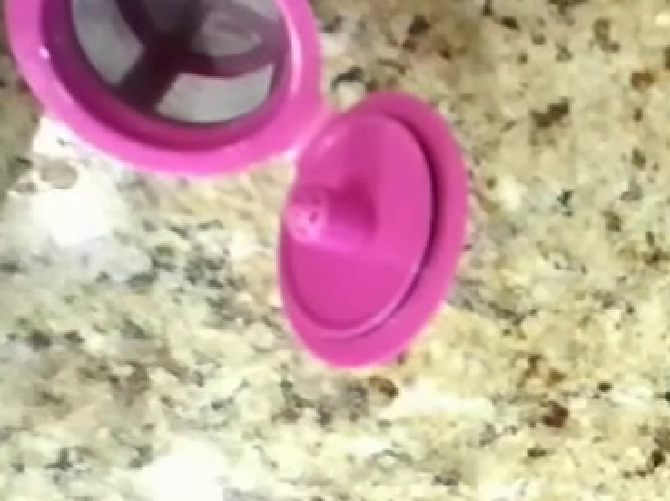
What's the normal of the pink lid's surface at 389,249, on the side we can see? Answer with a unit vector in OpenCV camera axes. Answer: [-0.79, -0.21, -0.57]
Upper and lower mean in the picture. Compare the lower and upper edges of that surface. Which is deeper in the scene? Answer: the upper edge
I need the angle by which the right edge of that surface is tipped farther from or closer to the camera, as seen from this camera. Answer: 52 degrees closer to the camera
